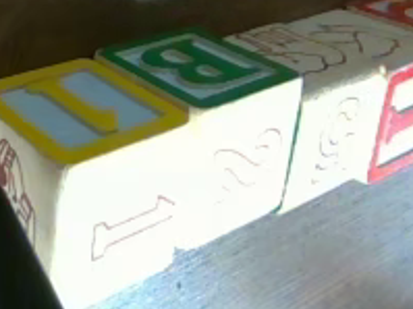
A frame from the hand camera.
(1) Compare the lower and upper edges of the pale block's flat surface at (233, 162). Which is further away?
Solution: lower
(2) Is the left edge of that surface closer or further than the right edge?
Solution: closer
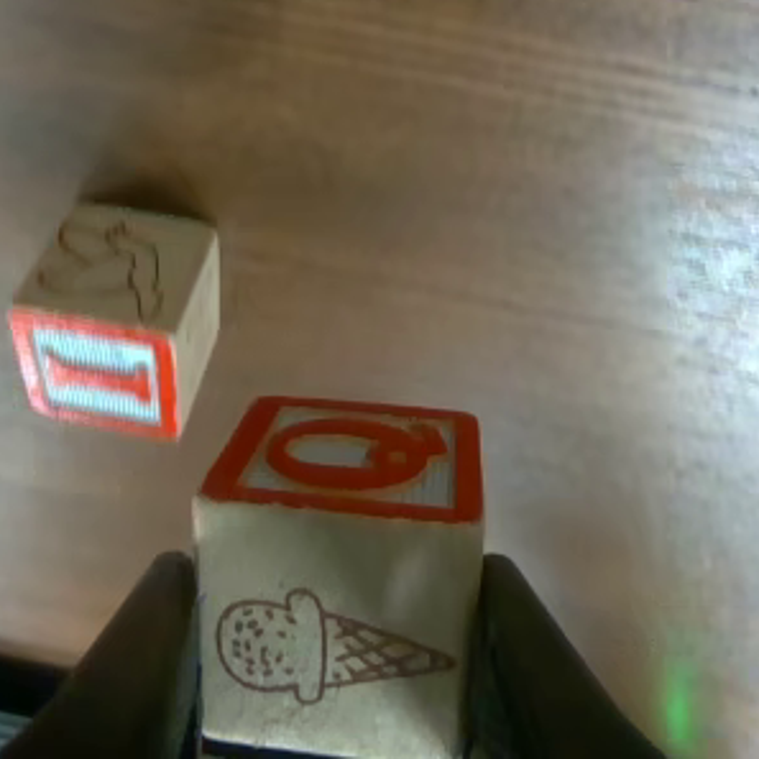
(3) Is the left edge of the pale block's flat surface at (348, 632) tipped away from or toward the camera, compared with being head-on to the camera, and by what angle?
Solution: away by 5 degrees
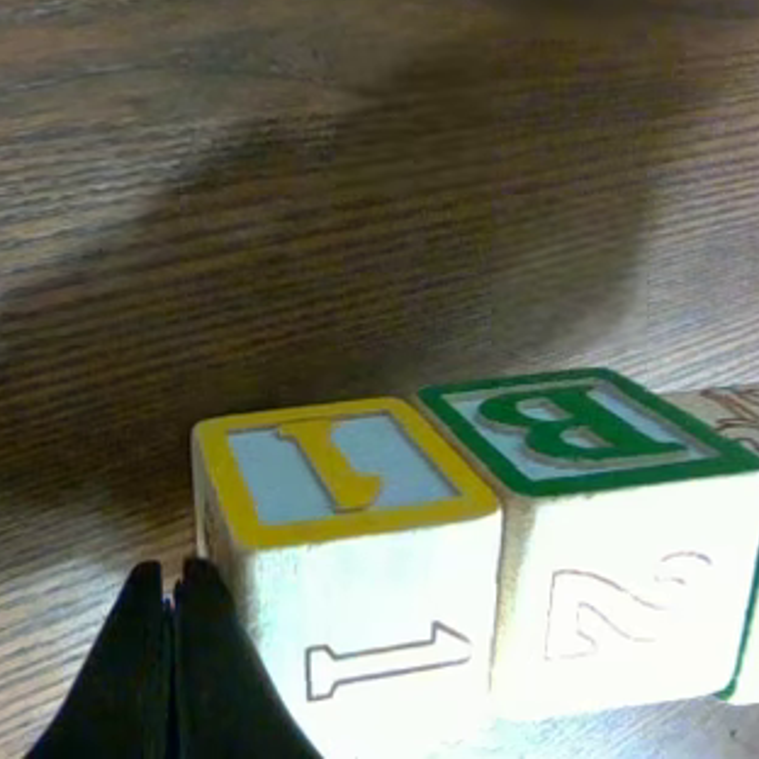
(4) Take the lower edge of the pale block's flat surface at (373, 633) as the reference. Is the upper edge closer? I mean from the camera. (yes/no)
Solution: yes
